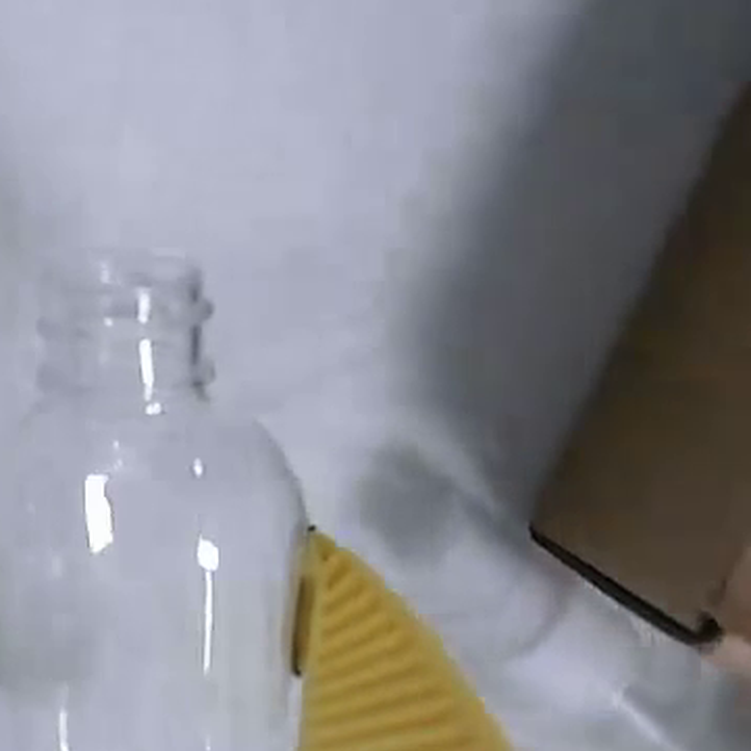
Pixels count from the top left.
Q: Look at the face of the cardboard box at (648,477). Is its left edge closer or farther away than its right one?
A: Farther away.
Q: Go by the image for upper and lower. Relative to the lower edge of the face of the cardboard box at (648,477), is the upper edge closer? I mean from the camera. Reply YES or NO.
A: NO
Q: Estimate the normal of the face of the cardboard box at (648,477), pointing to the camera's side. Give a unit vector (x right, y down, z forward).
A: x=-0.80, y=-0.40, z=-0.45
